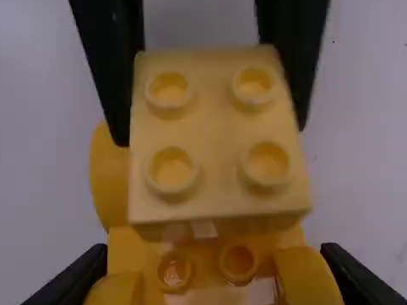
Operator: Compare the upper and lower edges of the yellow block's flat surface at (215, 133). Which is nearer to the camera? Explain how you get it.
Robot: Normal (right, down, forward): [-0.05, -0.36, -0.93]
Result: the lower edge
